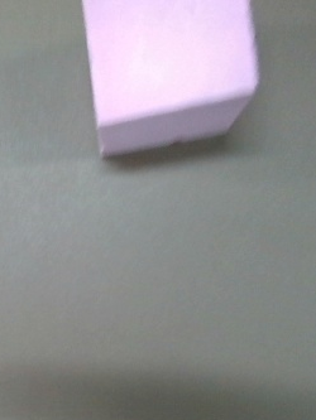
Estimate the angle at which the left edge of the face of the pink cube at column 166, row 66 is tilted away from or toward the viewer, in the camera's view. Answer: 5 degrees toward
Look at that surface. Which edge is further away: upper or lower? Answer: Upper
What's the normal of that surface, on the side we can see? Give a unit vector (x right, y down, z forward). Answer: x=0.09, y=-0.10, z=-0.99
